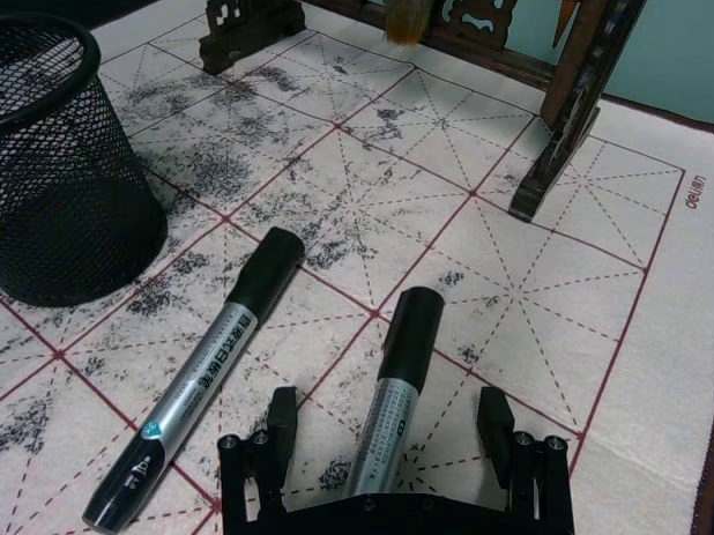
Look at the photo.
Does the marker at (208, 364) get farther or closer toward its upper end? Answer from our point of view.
farther
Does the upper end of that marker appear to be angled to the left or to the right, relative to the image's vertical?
right
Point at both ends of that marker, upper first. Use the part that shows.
(294, 234) and (97, 529)
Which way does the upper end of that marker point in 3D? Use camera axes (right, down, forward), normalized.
x=0.39, y=-0.74, z=0.54
